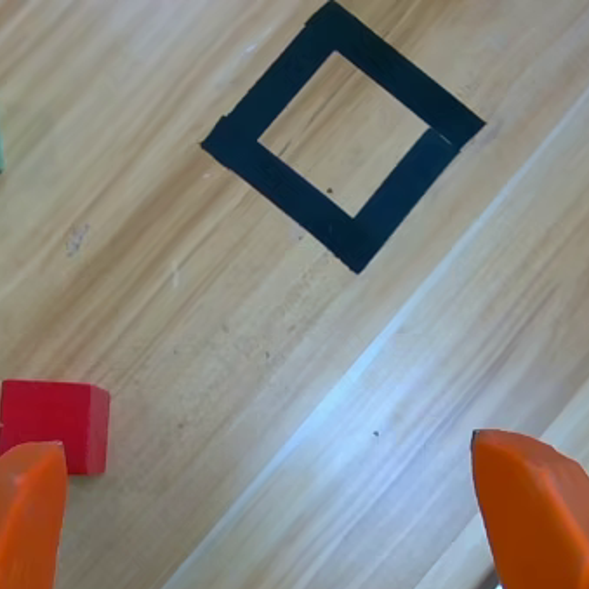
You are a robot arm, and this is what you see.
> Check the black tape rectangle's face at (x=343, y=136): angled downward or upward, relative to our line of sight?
Up.
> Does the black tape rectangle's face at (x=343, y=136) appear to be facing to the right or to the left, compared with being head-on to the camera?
Right.
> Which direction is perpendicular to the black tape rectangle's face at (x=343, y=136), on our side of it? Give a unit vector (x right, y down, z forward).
[0.07, -0.25, -0.97]
